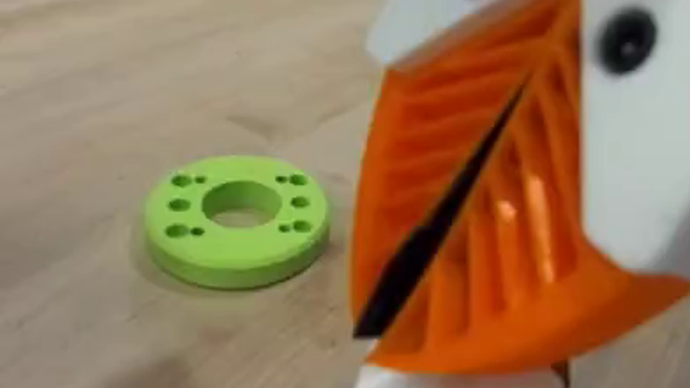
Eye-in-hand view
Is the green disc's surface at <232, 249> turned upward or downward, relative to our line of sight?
Up.
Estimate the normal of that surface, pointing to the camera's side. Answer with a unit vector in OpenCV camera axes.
(0.08, -0.75, -0.65)
